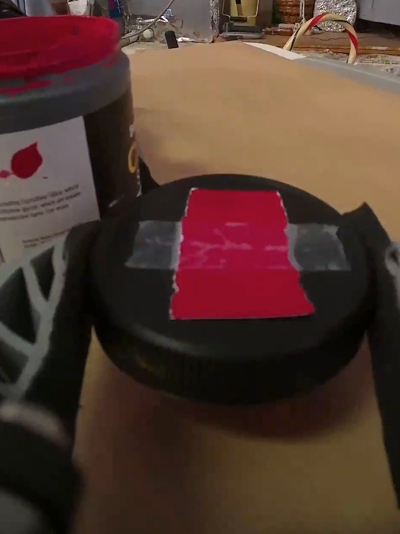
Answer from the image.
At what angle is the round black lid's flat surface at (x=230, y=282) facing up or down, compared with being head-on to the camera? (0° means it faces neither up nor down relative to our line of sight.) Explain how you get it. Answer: Normal (right, down, forward): [-0.01, -0.71, -0.71]
Result: Up by 43 degrees.
